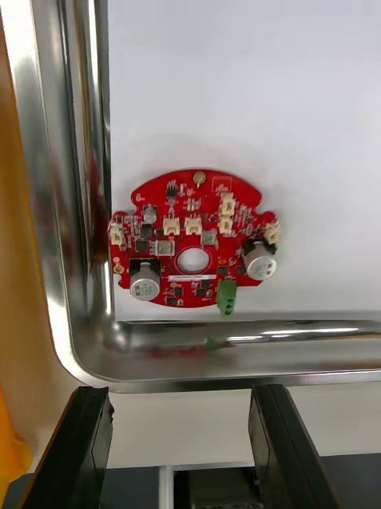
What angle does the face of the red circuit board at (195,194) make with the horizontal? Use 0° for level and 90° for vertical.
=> 10 degrees
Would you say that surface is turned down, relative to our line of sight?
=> yes
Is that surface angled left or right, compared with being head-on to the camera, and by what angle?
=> right by 7 degrees
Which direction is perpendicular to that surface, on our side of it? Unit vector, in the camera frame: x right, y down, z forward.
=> (0.09, 0.59, -0.80)
